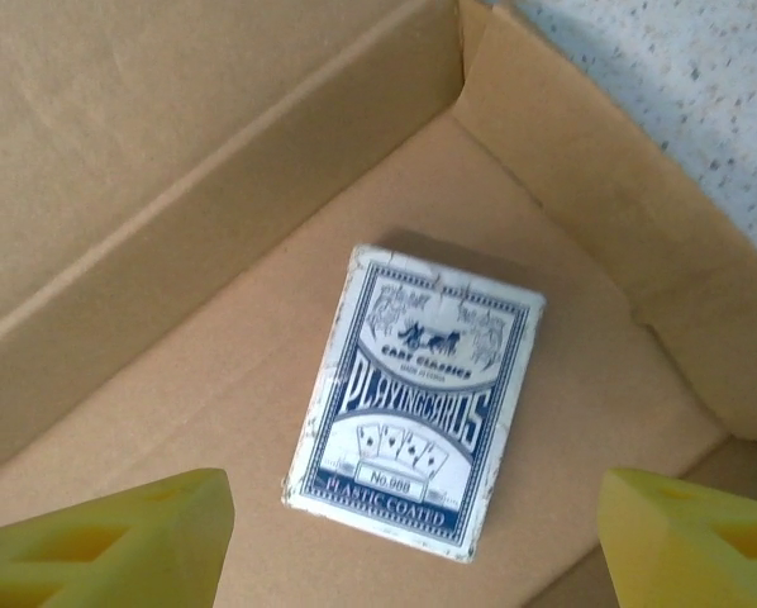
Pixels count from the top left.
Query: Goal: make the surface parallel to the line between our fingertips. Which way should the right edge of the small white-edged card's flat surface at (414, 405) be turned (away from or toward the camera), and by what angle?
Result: Turn it away from the camera by 2 degrees
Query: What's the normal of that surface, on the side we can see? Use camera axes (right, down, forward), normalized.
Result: (-0.10, -0.08, -0.99)
